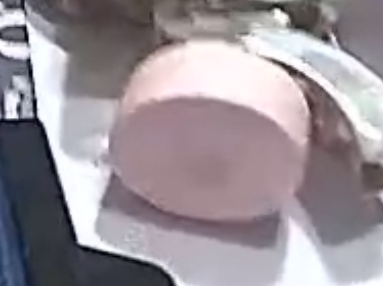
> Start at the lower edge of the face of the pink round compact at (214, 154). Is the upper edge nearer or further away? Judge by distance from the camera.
nearer
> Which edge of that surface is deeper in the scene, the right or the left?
left
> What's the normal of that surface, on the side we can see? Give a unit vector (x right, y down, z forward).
x=-0.14, y=0.74, z=-0.66
